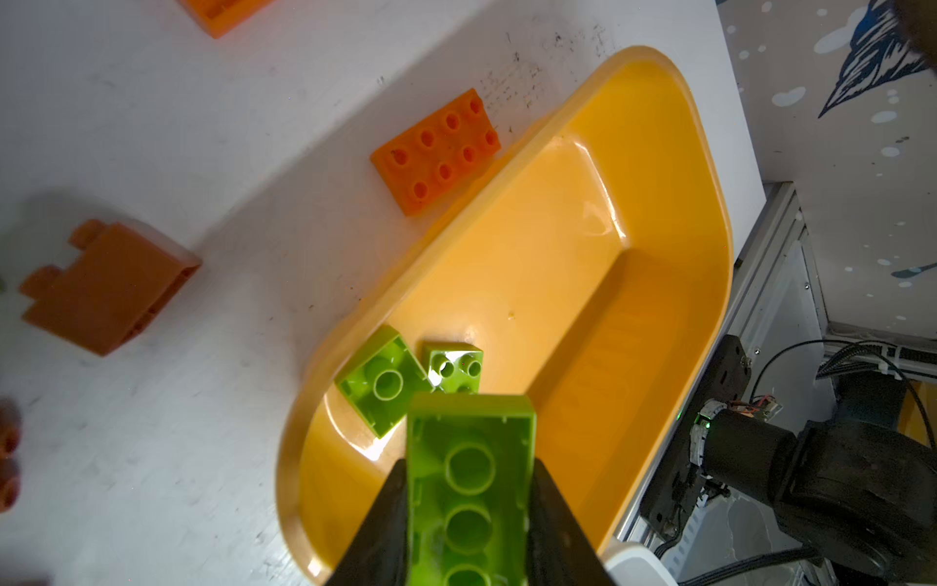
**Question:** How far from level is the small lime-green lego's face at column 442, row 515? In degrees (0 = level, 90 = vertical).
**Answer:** 28 degrees

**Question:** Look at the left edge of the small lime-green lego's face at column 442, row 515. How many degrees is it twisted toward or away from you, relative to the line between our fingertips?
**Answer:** toward by 1 degree

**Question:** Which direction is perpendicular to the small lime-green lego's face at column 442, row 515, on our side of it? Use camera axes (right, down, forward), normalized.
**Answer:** (0.04, 0.06, -1.00)

